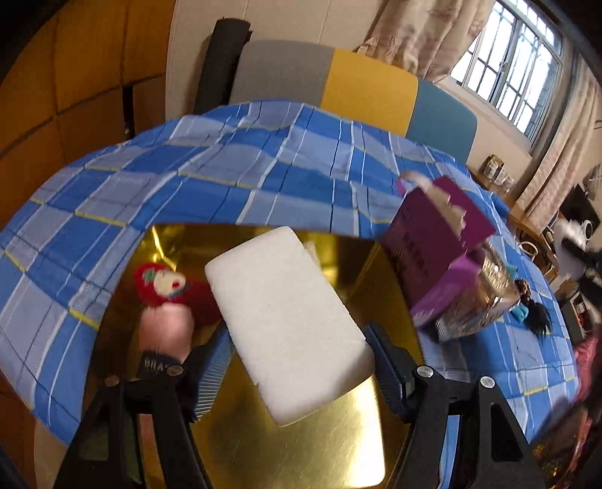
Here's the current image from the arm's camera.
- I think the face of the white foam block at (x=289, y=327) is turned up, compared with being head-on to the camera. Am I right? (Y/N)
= Y
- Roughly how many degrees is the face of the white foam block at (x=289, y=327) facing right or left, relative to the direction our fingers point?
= left by 1 degree
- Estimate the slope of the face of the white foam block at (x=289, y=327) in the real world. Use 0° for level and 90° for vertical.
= 16 degrees
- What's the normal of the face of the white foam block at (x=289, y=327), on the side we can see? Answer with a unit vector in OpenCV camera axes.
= [0.01, -0.53, -0.85]
